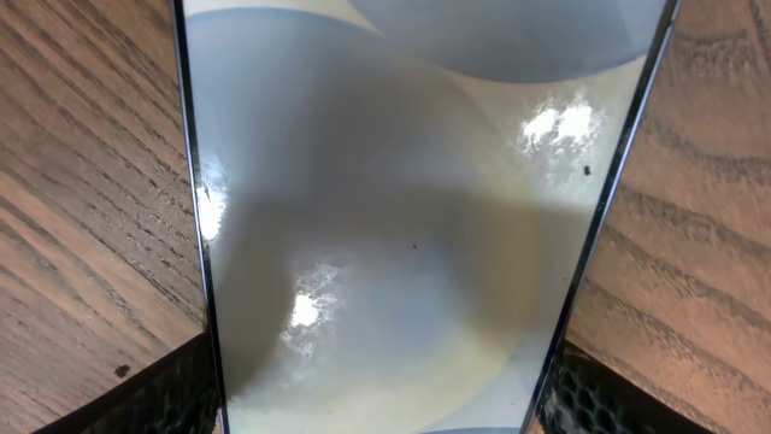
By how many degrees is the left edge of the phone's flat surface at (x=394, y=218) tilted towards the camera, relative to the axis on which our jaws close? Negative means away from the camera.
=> -1
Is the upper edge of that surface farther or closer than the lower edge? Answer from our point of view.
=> closer
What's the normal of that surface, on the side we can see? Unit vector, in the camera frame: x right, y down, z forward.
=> (-0.02, 0.36, -0.93)
